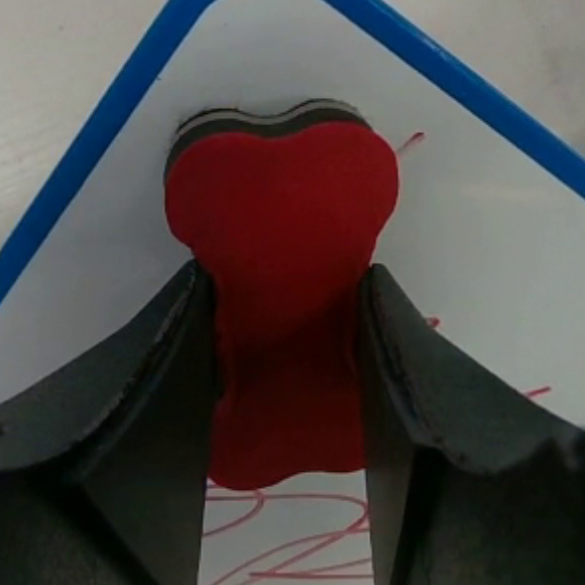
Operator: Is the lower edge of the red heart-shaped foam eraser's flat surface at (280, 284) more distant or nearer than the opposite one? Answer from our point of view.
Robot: more distant
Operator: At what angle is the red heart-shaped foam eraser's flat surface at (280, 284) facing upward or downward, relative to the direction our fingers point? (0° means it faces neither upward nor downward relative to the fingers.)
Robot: 28° upward
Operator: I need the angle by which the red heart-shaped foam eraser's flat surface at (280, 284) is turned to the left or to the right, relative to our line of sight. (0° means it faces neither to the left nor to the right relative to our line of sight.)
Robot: 4° to the right
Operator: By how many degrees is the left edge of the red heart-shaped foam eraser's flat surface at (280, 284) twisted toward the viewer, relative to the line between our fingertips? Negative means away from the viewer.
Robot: 7
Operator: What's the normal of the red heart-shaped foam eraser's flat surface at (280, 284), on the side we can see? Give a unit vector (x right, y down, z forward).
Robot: (0.07, 0.51, -0.86)
